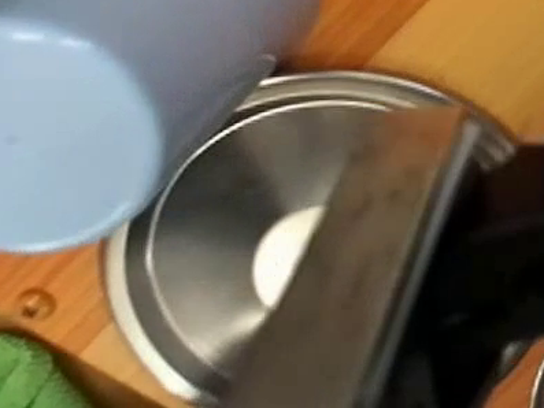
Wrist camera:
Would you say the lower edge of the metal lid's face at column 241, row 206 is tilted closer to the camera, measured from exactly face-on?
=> no
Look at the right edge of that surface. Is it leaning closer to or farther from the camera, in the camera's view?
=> closer
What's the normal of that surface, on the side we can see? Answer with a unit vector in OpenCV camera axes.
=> [-0.32, 0.51, -0.79]
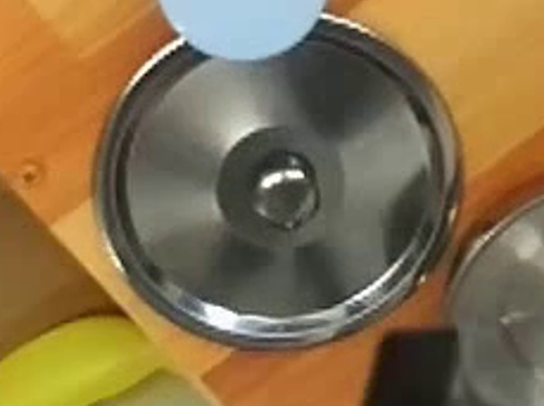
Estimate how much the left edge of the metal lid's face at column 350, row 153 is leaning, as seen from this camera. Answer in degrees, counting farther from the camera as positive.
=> -2
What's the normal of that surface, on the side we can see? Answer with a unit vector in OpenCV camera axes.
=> [0.00, 0.33, -0.94]
